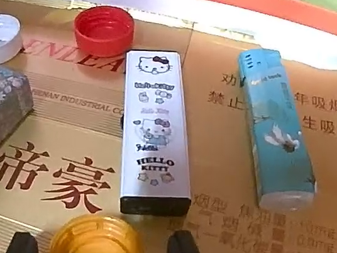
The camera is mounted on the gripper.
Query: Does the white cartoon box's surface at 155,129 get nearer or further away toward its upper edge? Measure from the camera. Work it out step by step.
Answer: Normal (right, down, forward): [0.08, -0.63, -0.78]
Result: further away
